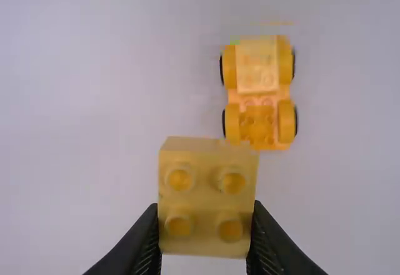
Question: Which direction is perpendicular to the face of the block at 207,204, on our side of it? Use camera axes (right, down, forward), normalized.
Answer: x=-0.05, y=0.22, z=-0.98

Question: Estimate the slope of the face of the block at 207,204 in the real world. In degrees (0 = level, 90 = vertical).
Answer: 12°

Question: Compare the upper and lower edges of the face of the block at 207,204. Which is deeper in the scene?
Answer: lower

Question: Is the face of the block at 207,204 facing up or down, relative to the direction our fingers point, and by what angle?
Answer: up by 16°

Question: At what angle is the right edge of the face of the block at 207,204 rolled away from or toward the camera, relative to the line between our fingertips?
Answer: toward by 1°

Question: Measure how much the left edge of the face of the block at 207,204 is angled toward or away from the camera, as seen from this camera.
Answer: away by 1°

